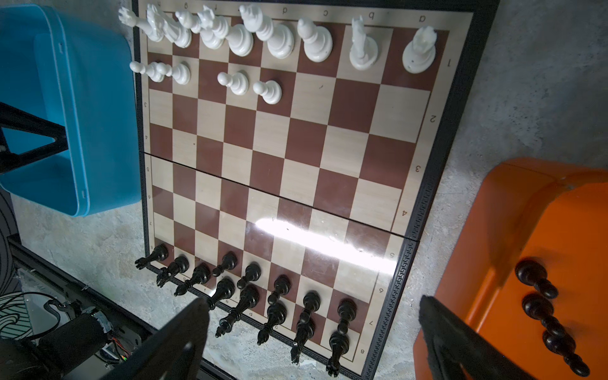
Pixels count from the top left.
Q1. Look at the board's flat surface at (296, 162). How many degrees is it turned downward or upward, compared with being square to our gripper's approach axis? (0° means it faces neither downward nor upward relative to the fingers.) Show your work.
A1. Normal (right, down, forward): x=-0.37, y=0.22, z=-0.90
Fingers: x=0.02, y=-0.46, z=0.89
Result: Up by 14°.

